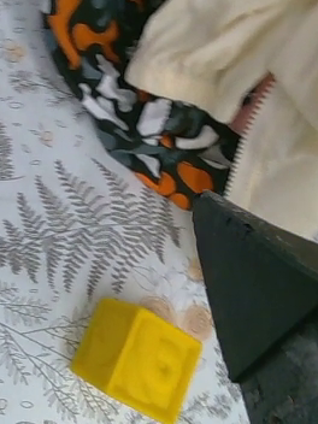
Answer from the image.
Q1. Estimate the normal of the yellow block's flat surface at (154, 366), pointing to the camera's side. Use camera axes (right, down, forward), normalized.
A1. x=0.57, y=0.01, z=-0.82

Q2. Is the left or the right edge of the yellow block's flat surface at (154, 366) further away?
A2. Right.

